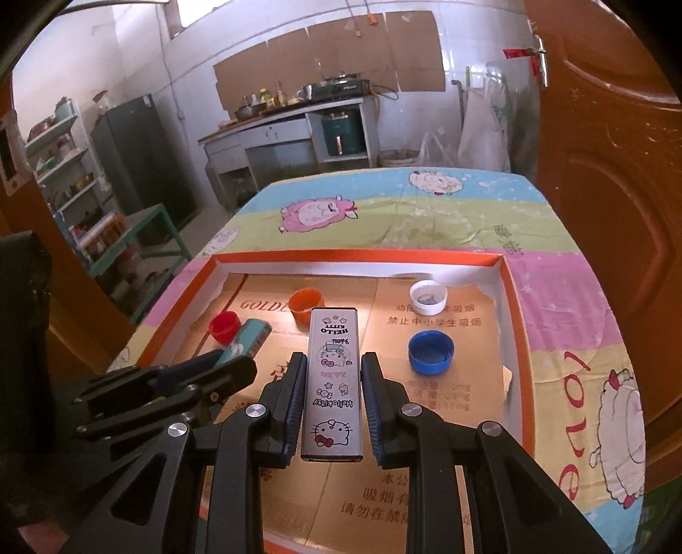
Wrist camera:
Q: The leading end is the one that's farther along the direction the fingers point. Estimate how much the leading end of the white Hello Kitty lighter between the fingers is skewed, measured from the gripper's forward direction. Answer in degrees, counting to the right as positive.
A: 3
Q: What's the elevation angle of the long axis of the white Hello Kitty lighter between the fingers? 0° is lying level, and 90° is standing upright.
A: 5 degrees
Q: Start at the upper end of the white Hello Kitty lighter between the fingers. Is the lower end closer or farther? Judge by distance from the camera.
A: closer
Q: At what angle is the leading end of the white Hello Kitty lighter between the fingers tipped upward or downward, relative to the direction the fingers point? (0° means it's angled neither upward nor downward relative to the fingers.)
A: upward by 35 degrees
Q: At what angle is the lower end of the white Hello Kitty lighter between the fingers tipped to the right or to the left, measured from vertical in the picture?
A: to the left by 3 degrees
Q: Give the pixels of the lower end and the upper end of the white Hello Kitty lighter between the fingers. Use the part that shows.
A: (329, 462) and (336, 307)
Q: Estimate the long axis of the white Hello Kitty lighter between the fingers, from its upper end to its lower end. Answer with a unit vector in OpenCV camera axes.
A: [-0.03, 0.72, -0.69]
